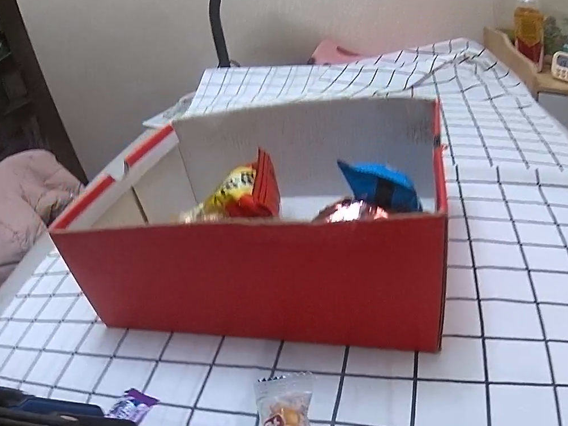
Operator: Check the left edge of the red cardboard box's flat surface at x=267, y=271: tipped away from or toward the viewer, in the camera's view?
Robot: away from the viewer
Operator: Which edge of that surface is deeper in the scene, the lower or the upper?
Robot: the lower edge
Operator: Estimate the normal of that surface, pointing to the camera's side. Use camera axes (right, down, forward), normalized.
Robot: x=-0.26, y=0.60, z=-0.76
